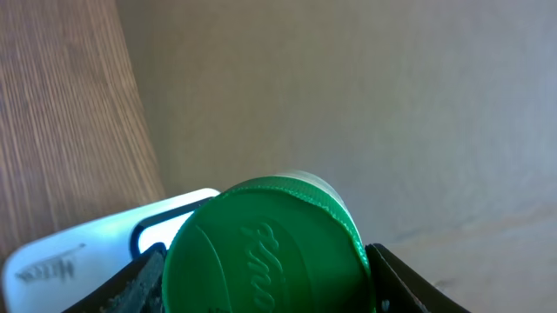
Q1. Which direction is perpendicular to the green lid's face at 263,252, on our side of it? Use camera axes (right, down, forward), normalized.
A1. [-0.06, 0.00, -1.00]

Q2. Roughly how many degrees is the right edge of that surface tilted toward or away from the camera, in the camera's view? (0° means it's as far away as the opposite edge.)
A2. 7° toward the camera.

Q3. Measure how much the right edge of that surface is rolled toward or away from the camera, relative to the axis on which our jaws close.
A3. 4° toward the camera.

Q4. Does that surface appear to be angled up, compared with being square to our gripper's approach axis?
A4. Yes.

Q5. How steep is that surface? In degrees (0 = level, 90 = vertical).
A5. 79°.

